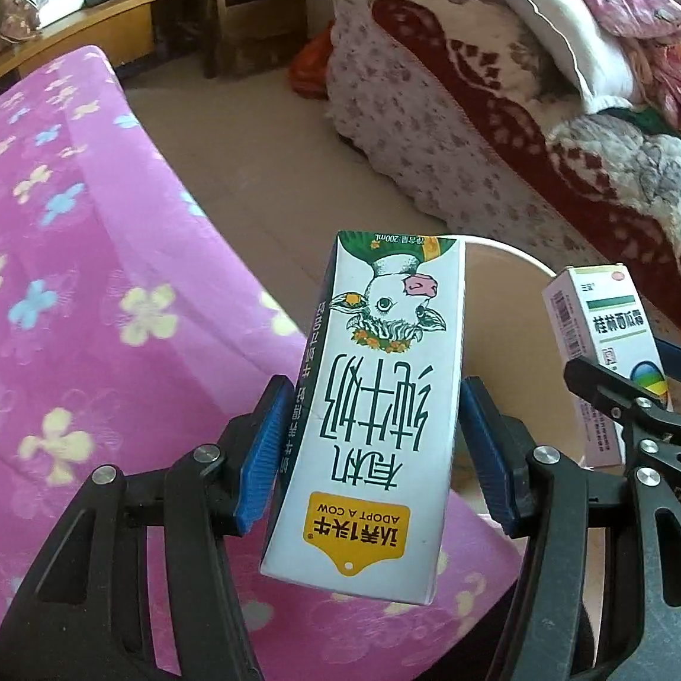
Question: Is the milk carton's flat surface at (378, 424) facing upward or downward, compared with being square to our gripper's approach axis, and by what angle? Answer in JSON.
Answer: {"direction": "up", "degrees": 45}

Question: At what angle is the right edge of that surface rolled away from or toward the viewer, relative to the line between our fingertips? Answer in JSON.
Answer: {"direction": "toward", "degrees": 3}

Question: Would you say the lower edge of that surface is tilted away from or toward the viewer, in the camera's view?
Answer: toward

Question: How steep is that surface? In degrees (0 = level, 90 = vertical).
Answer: 12°

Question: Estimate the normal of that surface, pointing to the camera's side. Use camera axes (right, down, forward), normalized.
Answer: [-0.12, -0.39, -0.91]

